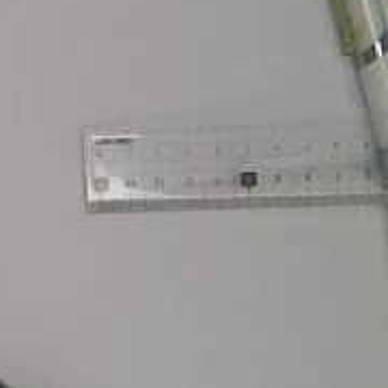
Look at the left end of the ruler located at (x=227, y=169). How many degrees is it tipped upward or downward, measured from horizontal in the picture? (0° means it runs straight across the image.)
2 deg down

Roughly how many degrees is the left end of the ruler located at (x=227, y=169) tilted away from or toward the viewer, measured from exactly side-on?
26 deg toward

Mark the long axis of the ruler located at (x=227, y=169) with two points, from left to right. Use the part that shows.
(x=84, y=175) and (x=385, y=163)

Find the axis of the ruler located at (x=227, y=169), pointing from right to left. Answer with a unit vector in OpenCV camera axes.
(-0.91, 0.04, -0.41)

